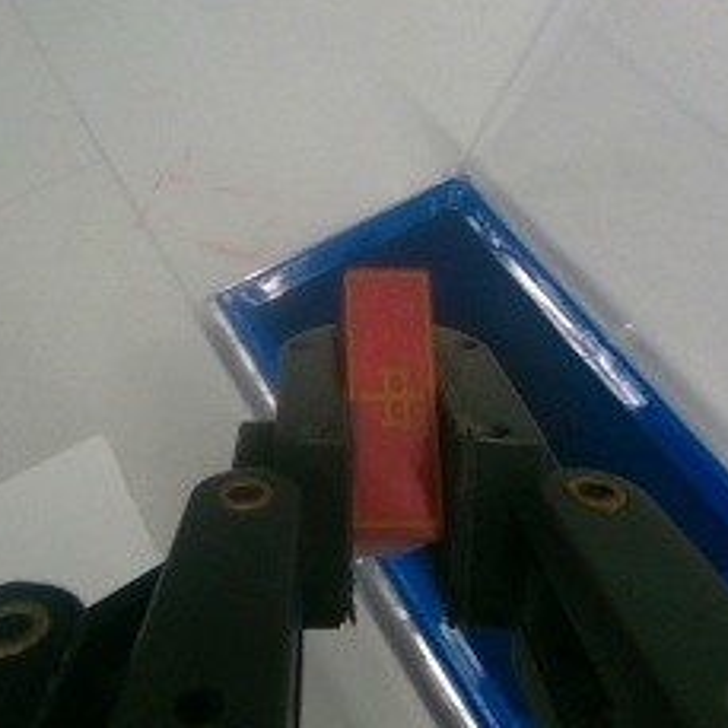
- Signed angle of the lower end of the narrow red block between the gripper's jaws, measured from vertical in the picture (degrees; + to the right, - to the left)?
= 4
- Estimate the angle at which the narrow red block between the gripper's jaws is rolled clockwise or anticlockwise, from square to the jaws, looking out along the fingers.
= anticlockwise by 2°
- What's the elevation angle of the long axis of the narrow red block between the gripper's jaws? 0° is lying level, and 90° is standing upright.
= 3°
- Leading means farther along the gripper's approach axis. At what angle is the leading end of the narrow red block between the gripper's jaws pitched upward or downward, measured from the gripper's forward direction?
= up by 48°
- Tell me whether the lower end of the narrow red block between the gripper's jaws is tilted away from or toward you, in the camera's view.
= toward
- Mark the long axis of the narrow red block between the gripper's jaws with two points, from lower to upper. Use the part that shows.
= (403, 553) and (383, 269)
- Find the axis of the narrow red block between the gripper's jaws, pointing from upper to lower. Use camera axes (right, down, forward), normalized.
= [0.05, 0.92, -0.38]
